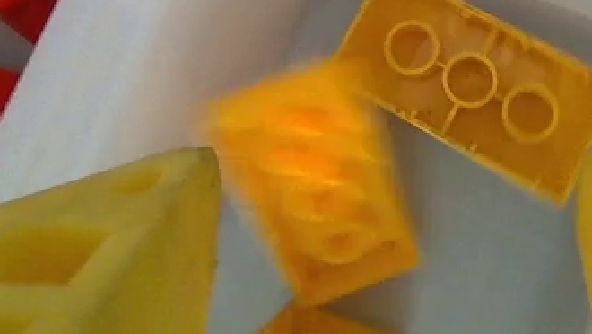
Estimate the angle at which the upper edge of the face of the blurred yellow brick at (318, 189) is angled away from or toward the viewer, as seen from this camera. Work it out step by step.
Normal (right, down, forward): x=-0.06, y=0.47, z=-0.88
Result: 30 degrees toward the viewer.
